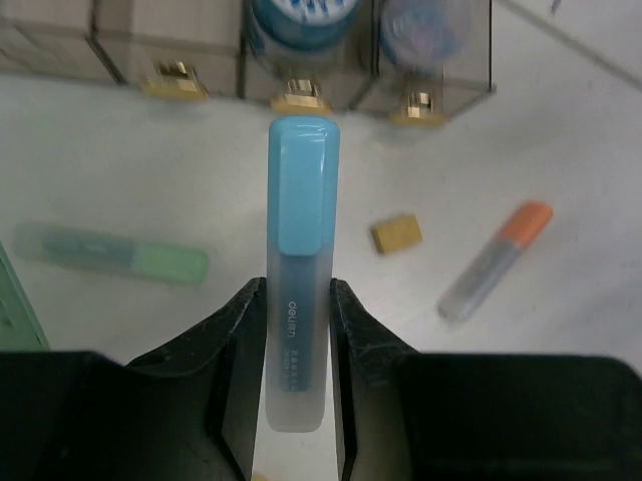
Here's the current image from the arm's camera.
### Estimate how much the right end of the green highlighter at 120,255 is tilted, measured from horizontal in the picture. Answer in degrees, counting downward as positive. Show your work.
Ends: right 208,270; left 14,236
Result: 10

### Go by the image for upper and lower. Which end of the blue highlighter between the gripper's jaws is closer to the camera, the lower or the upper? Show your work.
Ends: lower 295,432; upper 302,116
Axis, upper to lower (right, down, forward): x=-0.04, y=0.98, z=0.21
Result: the upper end

